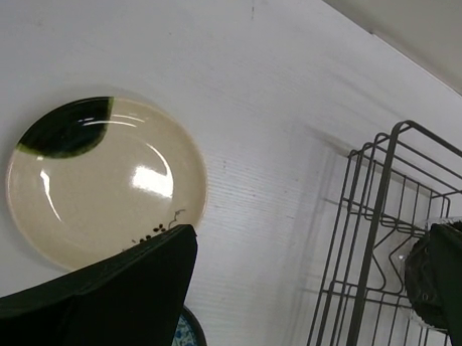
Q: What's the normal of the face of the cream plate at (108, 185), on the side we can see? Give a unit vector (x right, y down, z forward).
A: x=0.41, y=-0.04, z=-0.91
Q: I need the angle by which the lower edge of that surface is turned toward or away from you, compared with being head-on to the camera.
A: 1 degree toward
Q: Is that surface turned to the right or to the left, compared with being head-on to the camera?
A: right
